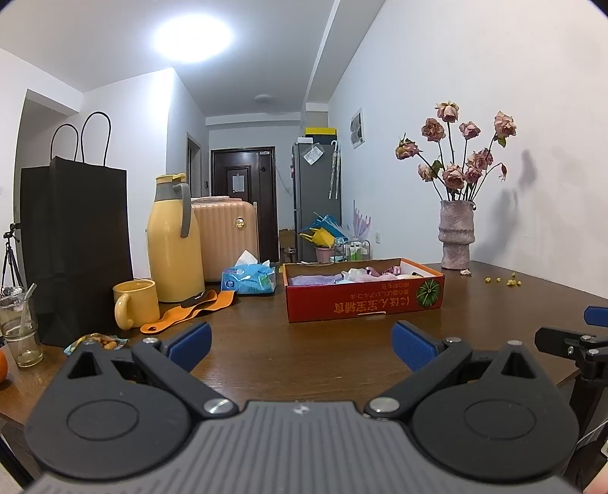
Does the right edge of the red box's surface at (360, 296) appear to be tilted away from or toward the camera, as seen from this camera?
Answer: away
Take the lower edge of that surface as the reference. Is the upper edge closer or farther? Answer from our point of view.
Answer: closer
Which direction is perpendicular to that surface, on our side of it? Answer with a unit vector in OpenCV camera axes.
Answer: [0.08, 0.16, -0.98]
